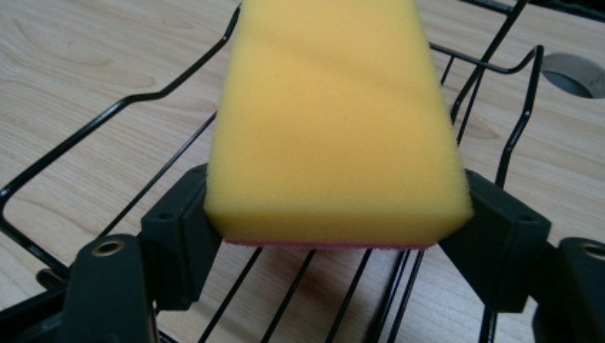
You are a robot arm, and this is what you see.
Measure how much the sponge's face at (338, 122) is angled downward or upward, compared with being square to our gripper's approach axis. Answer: Up by 45°
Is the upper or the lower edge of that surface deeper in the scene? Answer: Upper
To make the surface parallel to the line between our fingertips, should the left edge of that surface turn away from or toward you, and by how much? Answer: 0°
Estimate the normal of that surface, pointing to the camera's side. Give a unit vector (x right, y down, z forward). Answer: (0.01, -0.45, -0.89)
